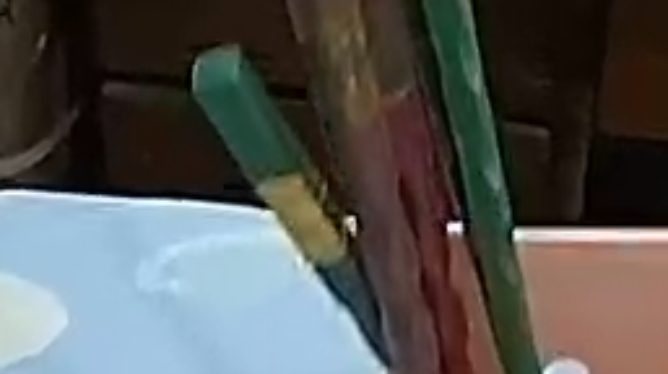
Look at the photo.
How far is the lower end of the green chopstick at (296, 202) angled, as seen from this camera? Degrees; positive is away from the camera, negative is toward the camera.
42
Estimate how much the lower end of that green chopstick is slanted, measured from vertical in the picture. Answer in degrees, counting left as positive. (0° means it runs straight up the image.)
-32
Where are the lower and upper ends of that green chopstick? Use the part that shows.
(388, 349) and (205, 54)
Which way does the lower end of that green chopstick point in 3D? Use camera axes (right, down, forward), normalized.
x=0.38, y=0.64, z=0.66
